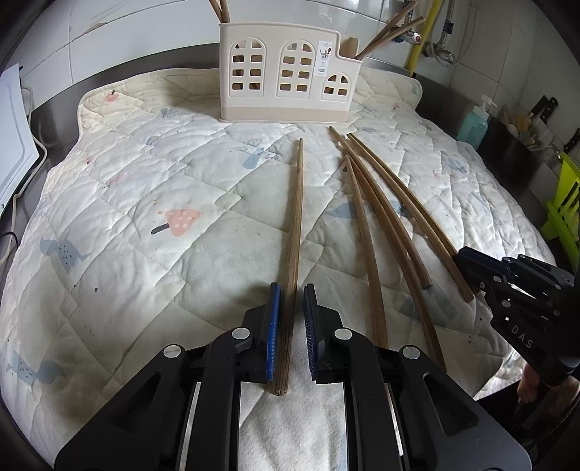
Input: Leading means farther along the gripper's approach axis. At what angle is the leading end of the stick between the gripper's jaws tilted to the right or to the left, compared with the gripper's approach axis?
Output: To the right by 6 degrees.
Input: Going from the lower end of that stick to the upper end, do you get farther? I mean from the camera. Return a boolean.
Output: True
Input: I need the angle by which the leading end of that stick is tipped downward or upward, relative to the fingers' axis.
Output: Upward by 36 degrees.
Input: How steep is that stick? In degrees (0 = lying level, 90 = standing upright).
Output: 1 degree.
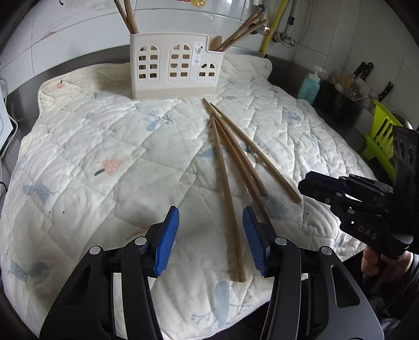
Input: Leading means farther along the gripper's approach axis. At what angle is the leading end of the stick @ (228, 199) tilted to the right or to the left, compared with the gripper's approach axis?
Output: To the left by 7 degrees.
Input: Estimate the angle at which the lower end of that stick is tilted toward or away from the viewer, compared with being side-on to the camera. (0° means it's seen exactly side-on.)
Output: Toward the viewer by 38 degrees.
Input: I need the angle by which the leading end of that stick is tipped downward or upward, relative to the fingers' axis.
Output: Upward by 35 degrees.
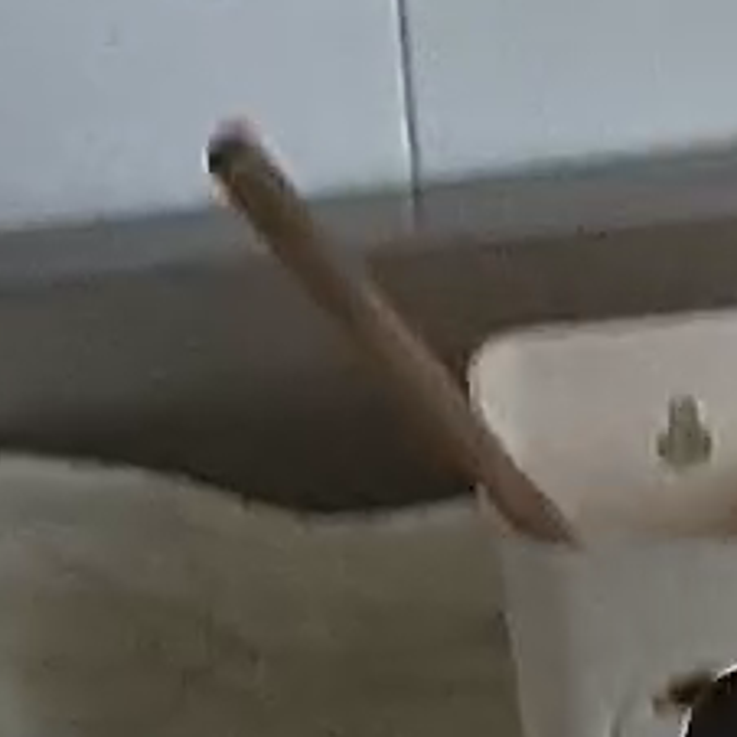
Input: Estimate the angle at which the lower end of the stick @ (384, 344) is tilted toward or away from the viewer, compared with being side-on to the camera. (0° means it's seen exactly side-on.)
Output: Away from the viewer by 40 degrees.
